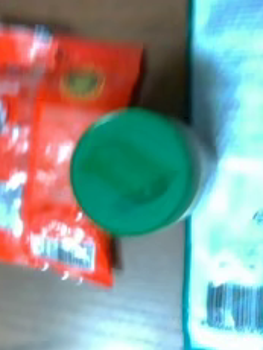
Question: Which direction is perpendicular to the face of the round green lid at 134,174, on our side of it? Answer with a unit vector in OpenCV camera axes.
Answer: [-0.23, 0.03, -0.97]

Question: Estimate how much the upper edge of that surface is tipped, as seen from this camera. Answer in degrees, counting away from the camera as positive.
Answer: -2

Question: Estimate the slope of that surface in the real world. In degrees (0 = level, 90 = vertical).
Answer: 1 degree

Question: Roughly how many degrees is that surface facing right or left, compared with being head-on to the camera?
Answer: 13 degrees left

